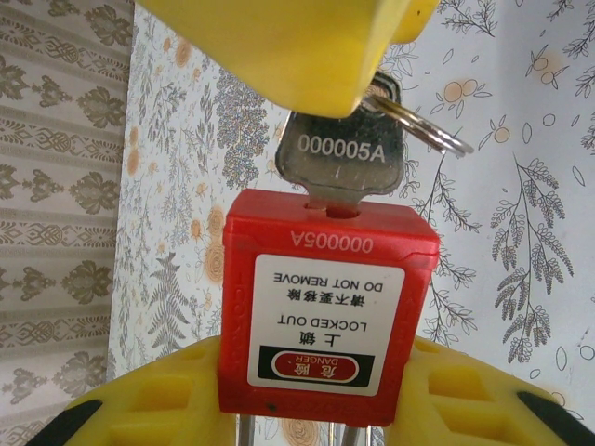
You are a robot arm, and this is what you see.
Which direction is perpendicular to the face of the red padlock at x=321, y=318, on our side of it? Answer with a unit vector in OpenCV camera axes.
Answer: [-0.02, 0.32, -0.95]
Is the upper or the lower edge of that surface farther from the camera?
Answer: Lower
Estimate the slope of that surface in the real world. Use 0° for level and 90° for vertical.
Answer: 47 degrees
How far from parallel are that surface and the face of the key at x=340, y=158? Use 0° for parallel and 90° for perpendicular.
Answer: 6 degrees
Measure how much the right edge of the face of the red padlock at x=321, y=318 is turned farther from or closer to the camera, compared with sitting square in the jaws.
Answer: 0 degrees
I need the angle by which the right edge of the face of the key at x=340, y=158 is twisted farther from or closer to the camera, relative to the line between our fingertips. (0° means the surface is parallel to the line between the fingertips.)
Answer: Closer by 4 degrees
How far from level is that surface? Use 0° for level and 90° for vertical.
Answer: 42 degrees
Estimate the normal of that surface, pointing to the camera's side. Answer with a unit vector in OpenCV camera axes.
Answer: [-0.09, 0.25, -0.96]
